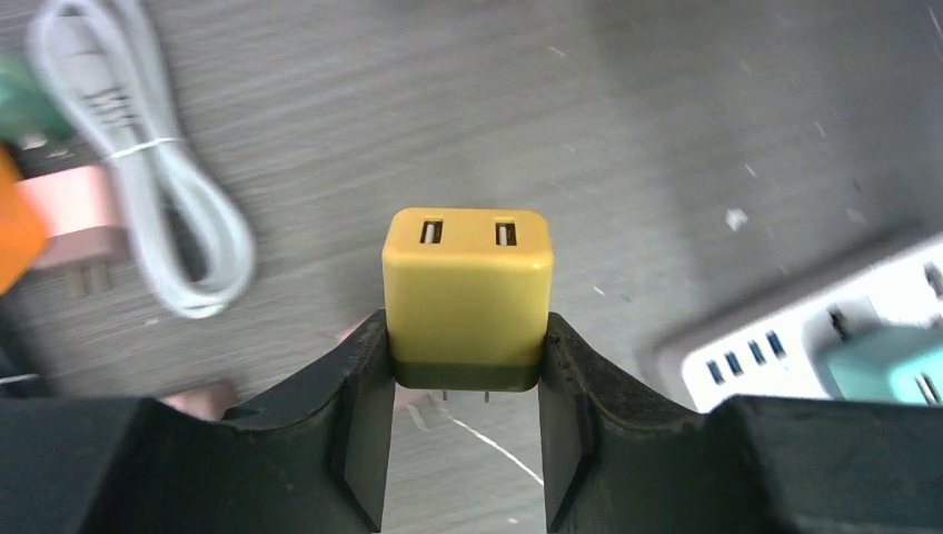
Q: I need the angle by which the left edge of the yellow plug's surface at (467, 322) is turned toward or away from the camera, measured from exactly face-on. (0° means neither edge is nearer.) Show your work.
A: Normal (right, down, forward): [-0.04, 0.46, -0.89]
Result: Away by 3°
